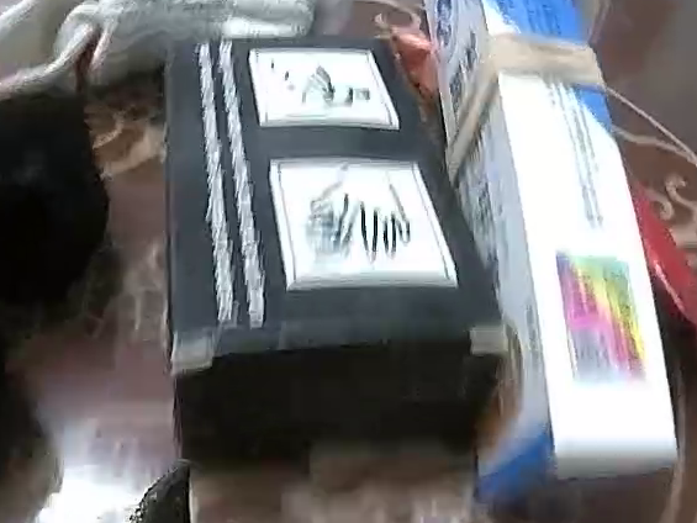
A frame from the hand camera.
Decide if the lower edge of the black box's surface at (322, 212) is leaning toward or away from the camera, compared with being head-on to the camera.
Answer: toward
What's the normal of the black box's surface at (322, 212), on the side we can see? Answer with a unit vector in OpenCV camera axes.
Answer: (0.12, -0.69, -0.71)
